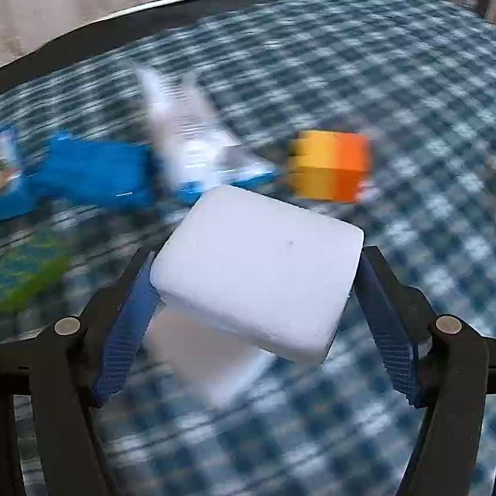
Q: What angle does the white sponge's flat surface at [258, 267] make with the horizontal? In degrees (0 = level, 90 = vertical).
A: 0 degrees
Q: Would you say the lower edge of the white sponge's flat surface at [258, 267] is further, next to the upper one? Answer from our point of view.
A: no
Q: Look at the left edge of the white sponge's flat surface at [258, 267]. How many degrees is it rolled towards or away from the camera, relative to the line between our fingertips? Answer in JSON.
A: {"direction": "away", "degrees": 2}
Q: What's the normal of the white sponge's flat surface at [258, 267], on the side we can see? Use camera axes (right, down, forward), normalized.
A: (-0.06, -0.48, -0.87)
